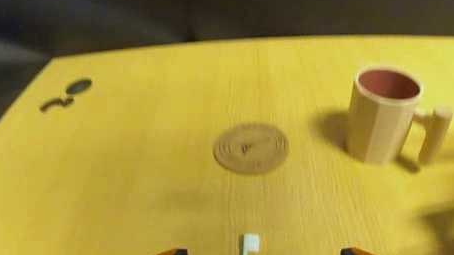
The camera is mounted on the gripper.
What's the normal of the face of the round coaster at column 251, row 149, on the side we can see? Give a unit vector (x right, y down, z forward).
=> (-0.09, -0.75, -0.66)
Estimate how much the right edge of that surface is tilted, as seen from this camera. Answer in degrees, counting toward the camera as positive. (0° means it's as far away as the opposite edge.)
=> 4
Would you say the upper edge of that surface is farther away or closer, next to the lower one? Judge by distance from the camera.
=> Farther away.
